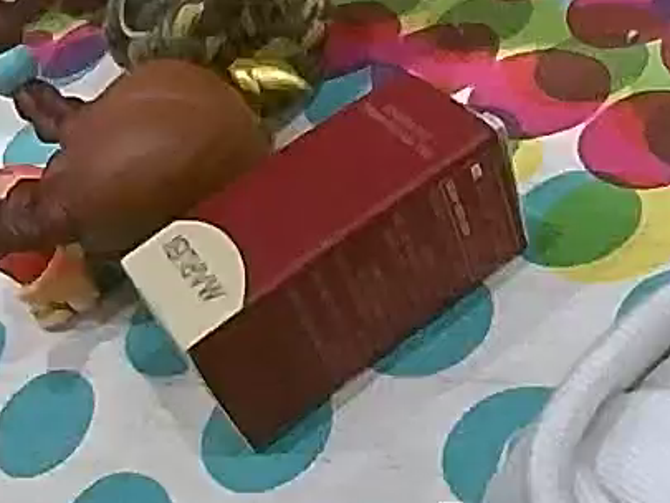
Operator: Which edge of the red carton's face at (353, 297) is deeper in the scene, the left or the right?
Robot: right
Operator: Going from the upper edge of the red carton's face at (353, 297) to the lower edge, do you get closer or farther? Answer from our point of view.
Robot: farther
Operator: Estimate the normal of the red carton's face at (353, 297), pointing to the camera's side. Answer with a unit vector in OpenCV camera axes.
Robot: (0.48, 0.47, -0.74)
